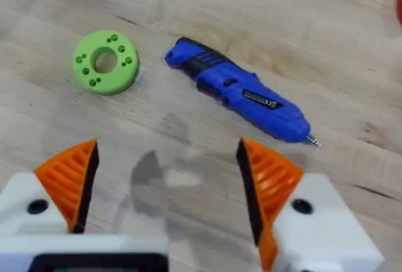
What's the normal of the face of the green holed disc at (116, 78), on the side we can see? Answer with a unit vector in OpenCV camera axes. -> (0.08, -0.09, -0.99)
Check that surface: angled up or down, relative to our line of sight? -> up
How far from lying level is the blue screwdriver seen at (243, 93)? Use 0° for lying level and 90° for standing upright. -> 3 deg
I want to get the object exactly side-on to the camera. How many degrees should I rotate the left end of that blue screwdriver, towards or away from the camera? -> 0 deg
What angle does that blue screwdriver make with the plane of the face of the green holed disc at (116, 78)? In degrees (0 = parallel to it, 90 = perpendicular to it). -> 2 deg
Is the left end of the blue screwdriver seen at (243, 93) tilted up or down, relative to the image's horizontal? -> up
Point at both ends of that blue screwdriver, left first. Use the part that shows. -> (173, 44) and (319, 148)
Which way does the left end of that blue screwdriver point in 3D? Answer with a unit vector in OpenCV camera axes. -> (-0.79, -0.61, 0.03)
